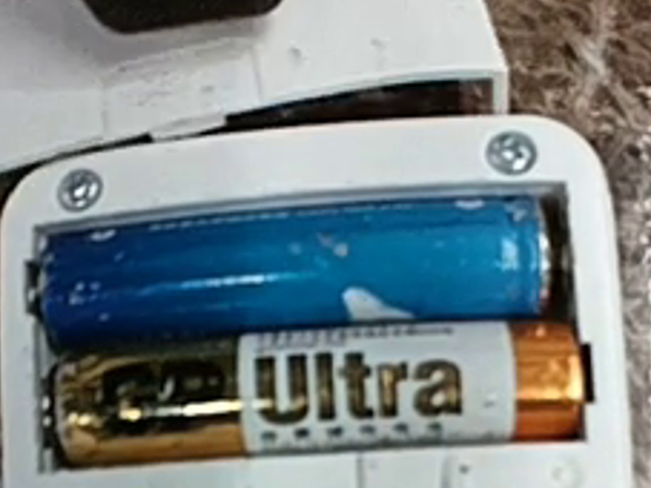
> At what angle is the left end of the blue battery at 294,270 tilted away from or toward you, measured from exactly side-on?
8 degrees away from me
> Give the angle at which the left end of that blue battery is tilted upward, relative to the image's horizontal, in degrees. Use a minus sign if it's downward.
-4
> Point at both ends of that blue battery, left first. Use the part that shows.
37,296 and 552,260
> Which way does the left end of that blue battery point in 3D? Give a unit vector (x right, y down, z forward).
x=-0.99, y=0.07, z=0.10
